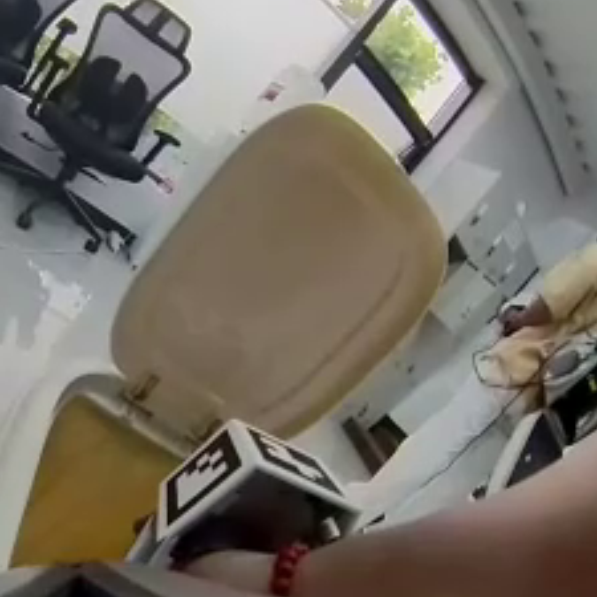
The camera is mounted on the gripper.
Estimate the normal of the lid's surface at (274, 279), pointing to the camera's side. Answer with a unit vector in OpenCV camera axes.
x=0.36, y=0.29, z=-0.89
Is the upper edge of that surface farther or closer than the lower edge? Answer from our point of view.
Closer.
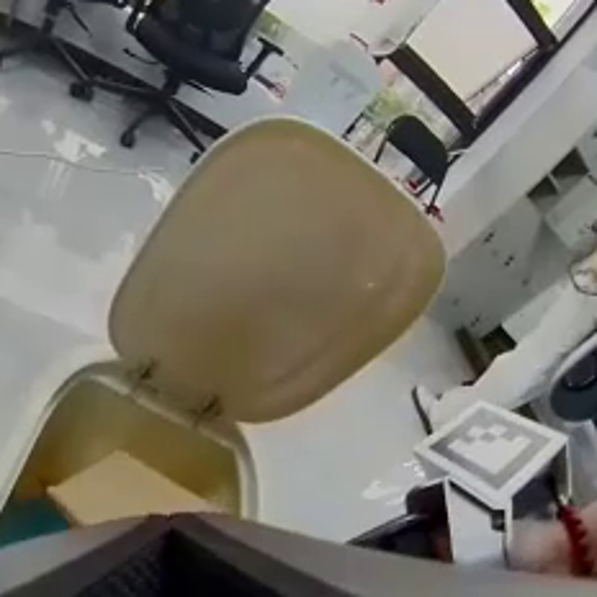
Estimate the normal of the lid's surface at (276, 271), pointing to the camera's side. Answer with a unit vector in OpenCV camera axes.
x=0.11, y=0.49, z=-0.87
